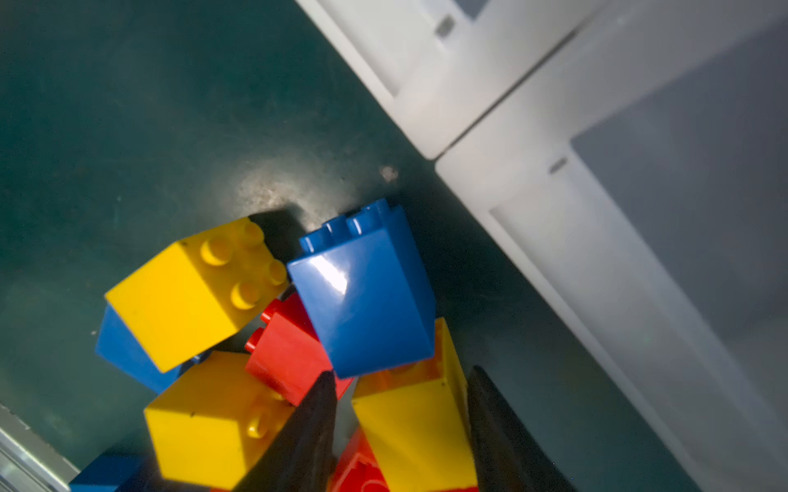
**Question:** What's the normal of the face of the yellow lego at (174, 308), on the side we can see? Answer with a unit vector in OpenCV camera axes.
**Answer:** [-0.15, 0.29, -0.95]

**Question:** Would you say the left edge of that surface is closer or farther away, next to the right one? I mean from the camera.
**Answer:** farther away

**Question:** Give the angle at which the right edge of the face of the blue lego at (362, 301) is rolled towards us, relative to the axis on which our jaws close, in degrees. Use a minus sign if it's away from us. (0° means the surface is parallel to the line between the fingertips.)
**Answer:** 8

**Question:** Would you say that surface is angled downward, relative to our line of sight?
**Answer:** yes

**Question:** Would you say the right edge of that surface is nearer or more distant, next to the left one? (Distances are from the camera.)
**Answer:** nearer

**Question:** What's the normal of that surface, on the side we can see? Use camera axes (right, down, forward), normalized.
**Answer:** [-0.13, 0.28, -0.95]

